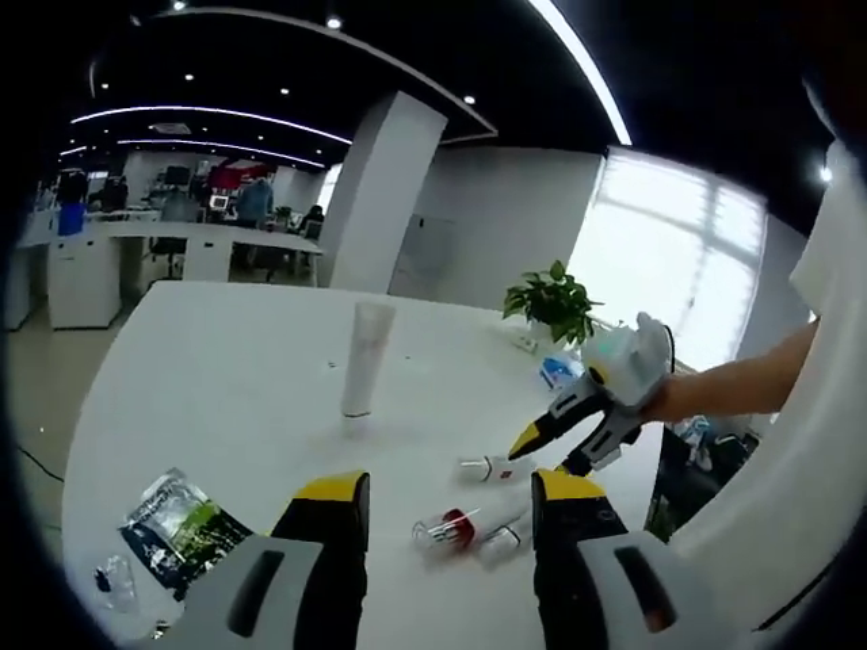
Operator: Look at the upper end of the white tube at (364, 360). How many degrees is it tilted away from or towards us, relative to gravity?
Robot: 7 degrees away from us
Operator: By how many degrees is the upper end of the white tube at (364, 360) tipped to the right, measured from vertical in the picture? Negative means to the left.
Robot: 12
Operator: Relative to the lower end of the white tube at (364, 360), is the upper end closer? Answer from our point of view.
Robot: yes
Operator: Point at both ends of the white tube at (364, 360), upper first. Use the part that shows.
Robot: (377, 302) and (352, 417)
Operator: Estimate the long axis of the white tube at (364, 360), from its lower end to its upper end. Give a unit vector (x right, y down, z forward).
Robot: (0.27, -0.95, -0.15)
